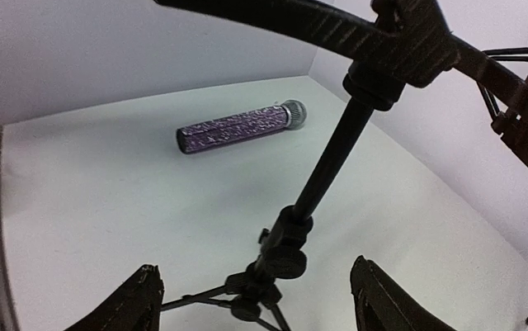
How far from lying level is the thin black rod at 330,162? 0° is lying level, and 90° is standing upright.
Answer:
88 degrees
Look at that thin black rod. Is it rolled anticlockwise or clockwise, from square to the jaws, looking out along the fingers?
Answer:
clockwise
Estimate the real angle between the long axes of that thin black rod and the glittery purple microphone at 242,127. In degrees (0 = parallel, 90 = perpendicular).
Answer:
87 degrees
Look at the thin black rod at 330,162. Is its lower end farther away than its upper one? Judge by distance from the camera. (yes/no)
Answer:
yes
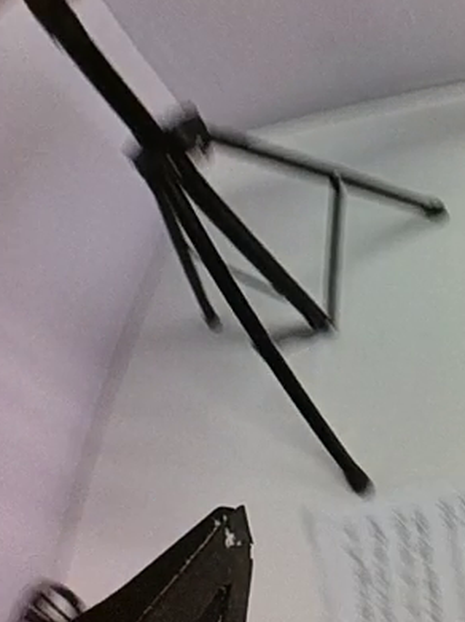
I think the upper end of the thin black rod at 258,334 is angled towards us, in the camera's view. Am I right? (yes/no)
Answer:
yes
